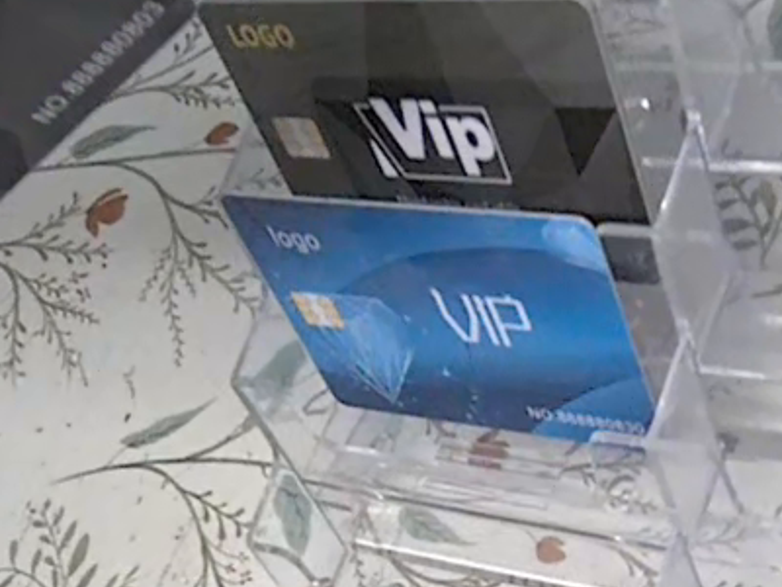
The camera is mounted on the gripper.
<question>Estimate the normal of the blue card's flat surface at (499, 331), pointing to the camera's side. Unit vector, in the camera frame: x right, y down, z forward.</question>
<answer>[-0.53, 0.63, -0.57]</answer>
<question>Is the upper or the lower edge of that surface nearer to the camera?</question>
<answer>The upper edge.</answer>
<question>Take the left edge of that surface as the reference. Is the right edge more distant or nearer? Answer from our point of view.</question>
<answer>Nearer.</answer>
